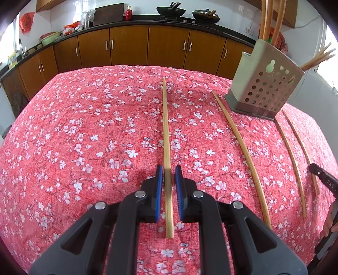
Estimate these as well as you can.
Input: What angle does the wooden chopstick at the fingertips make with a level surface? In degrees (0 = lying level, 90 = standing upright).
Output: 0 degrees.
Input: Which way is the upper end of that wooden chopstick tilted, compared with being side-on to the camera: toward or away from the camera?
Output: Away from the camera.
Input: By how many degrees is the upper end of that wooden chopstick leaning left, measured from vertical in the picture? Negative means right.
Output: 2
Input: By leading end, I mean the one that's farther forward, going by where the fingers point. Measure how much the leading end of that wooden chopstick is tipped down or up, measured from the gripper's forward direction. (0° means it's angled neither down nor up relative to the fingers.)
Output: 36 degrees up.
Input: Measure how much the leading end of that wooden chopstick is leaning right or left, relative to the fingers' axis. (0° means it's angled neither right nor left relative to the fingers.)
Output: 3 degrees left.
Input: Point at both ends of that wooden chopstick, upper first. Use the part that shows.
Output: (x=164, y=77) and (x=170, y=238)
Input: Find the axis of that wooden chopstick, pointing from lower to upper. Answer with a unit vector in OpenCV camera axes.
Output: (-0.04, -0.78, 0.63)
